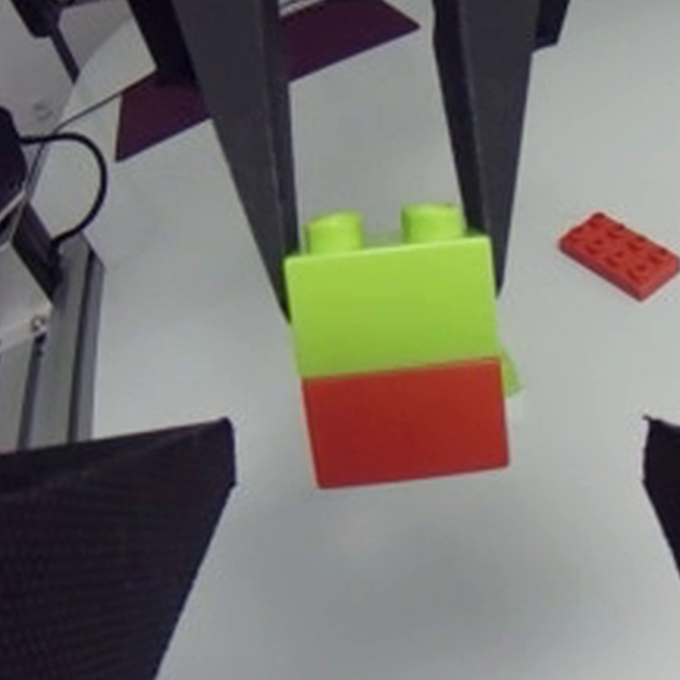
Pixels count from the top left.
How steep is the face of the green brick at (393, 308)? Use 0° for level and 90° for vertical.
54 degrees.

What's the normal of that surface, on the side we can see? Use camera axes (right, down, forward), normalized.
(-0.09, 0.13, -0.99)

